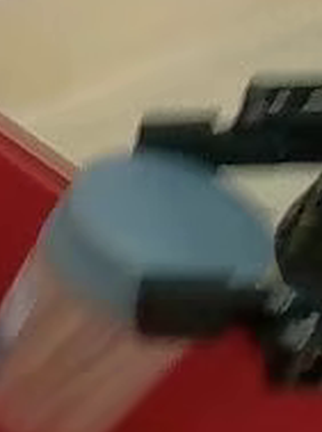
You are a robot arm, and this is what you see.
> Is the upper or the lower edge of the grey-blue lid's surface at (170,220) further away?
the upper edge
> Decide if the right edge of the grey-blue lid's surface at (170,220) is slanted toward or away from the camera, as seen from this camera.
away from the camera
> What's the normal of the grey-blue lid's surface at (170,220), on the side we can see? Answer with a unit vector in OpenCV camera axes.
(0.29, -0.74, -0.61)
